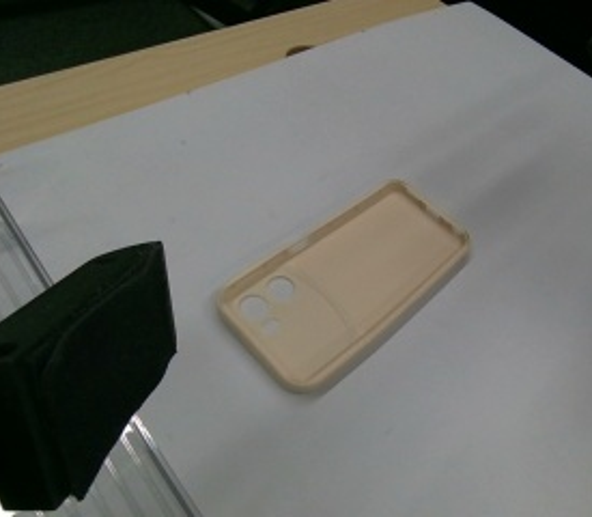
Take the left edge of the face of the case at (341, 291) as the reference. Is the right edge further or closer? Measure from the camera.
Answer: Further
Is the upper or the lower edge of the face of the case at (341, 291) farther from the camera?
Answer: The upper edge
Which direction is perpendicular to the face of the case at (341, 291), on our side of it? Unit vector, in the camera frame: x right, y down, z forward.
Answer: (0.07, -0.58, -0.81)
